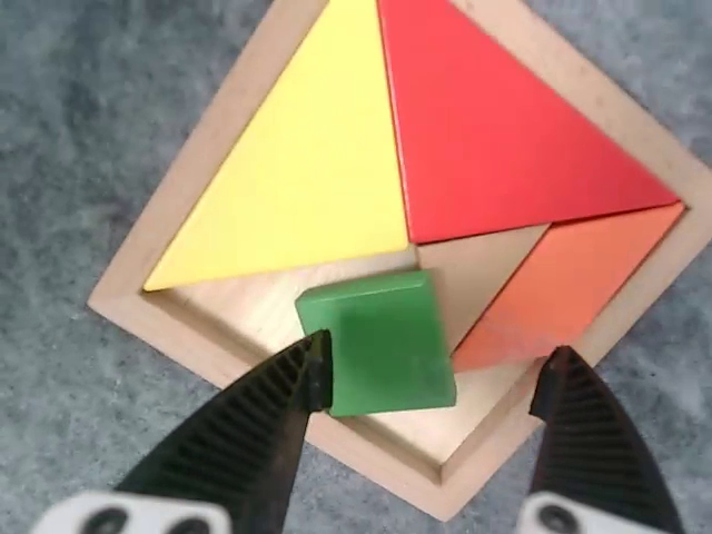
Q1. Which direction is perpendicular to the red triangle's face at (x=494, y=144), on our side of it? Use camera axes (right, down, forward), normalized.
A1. [0.03, 0.26, -0.96]

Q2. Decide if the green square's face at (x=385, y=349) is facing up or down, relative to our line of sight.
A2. down

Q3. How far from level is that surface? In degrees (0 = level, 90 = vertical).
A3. 8°

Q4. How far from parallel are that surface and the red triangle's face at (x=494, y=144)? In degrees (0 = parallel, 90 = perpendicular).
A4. 9°

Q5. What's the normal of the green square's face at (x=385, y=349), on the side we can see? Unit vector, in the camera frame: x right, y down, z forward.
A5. [-0.12, 0.30, -0.95]

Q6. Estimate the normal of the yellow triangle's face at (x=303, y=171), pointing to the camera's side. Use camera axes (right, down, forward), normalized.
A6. [0.01, 0.26, -0.96]

